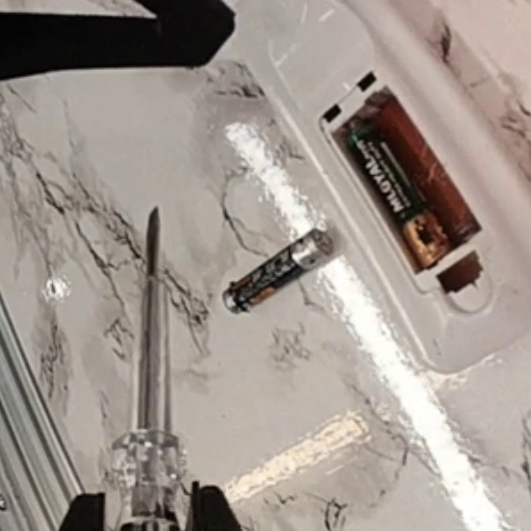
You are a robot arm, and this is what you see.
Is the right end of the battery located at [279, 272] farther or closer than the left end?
closer

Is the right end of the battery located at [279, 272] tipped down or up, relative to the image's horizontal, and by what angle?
up by 34°

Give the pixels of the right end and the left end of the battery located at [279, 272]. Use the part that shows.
[331, 236] and [227, 307]

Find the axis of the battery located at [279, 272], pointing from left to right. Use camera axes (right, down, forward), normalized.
[0.72, -0.50, -0.47]

